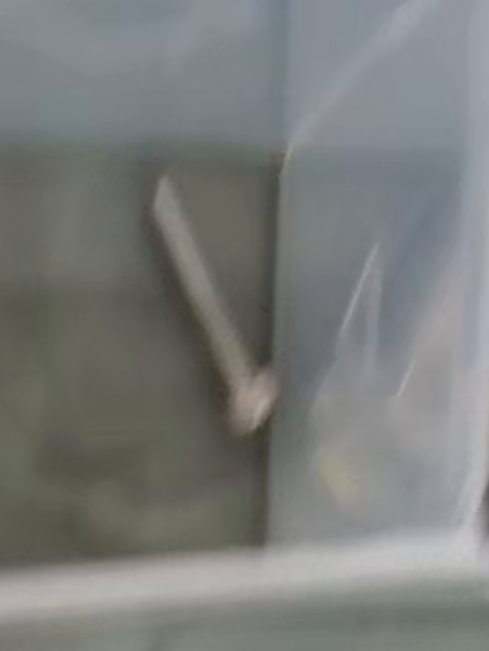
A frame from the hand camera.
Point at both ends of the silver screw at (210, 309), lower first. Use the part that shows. (264, 427) and (152, 183)
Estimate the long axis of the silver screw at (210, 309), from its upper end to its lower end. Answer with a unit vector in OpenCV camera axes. [0.49, 0.84, -0.24]
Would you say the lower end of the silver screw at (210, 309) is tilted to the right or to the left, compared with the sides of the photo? To the right.
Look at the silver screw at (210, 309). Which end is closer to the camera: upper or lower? The lower end.
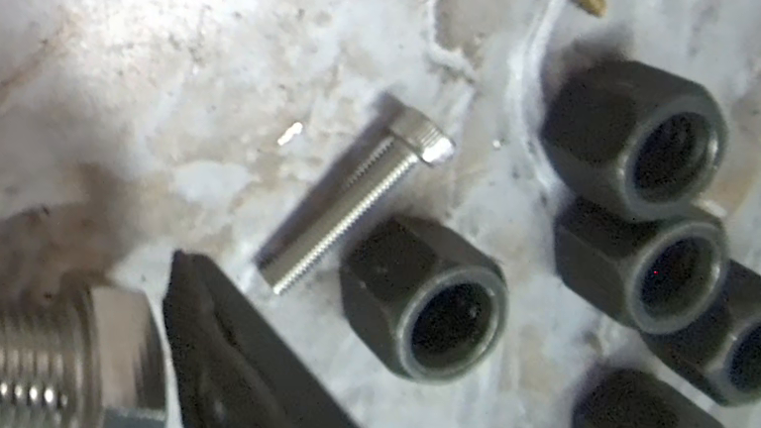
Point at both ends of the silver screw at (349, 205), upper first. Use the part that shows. (431, 120) and (270, 286)
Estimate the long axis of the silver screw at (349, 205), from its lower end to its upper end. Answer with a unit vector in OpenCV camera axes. [0.69, -0.72, -0.03]
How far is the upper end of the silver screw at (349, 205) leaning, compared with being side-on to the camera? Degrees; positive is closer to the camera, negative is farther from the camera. 3
